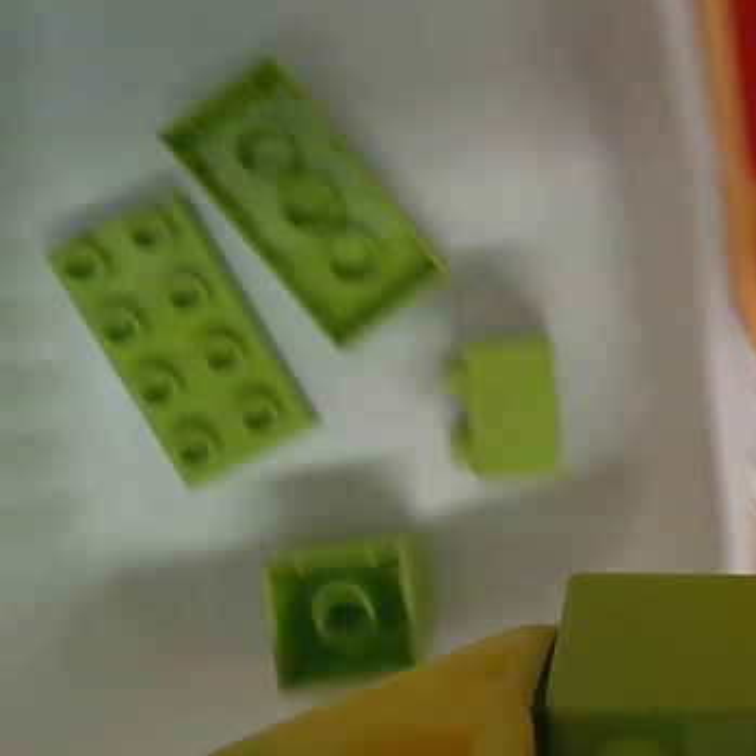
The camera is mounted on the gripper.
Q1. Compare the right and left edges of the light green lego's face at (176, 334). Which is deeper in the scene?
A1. The left edge

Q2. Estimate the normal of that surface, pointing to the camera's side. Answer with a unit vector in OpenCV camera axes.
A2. [-0.22, 0.08, -0.97]

